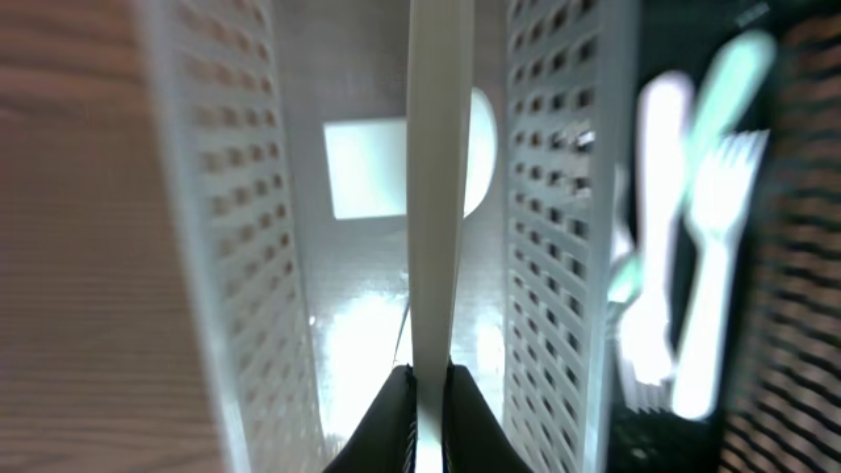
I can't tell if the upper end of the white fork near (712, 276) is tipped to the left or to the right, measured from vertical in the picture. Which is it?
right
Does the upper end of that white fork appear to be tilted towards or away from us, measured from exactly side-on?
towards
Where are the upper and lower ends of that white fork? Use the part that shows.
(732, 132) and (691, 419)
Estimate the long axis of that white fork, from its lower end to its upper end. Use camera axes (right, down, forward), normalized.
[-0.04, -0.97, -0.26]
